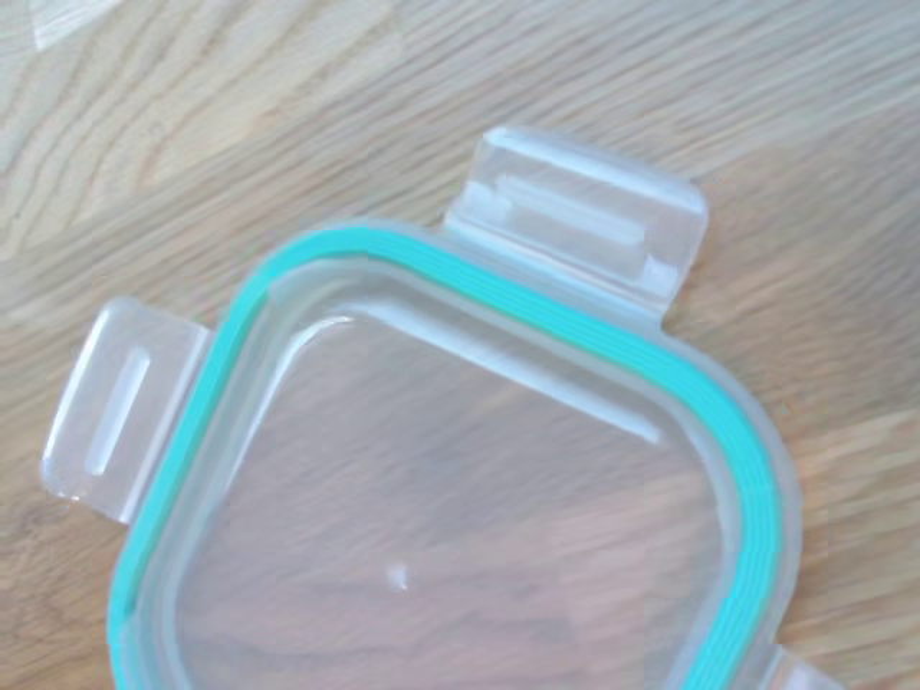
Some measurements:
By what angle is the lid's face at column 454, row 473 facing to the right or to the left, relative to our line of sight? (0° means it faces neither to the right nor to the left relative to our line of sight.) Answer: Left by 24 degrees.
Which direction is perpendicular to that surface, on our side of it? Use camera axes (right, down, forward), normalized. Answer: x=-0.39, y=-0.08, z=-0.92
